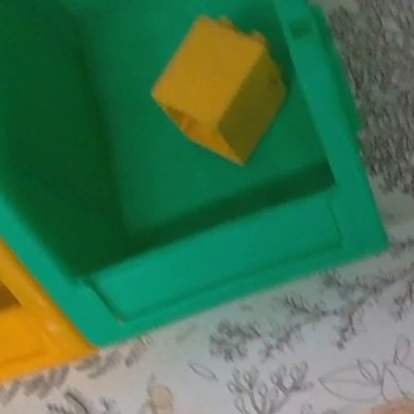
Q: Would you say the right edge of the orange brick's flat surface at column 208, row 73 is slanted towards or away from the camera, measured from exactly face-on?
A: Towards
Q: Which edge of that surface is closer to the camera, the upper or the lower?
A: Lower
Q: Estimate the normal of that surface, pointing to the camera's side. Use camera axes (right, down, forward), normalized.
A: [-0.41, -0.35, -0.84]
